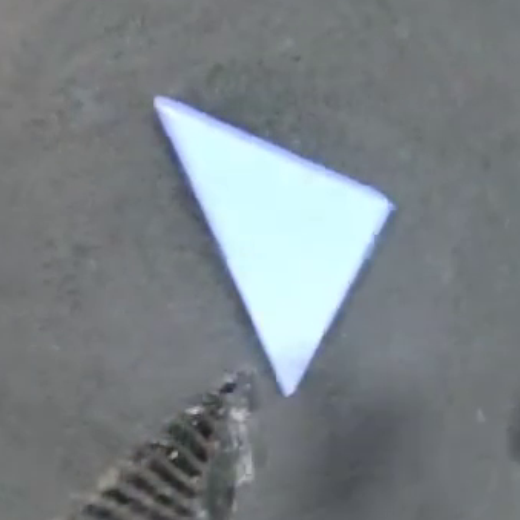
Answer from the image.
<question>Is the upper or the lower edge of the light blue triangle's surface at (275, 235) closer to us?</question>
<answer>Upper.</answer>
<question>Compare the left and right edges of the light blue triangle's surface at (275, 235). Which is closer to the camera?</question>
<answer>Left.</answer>
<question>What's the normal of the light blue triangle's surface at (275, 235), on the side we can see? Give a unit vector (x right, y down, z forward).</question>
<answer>[0.15, 0.38, -0.91]</answer>
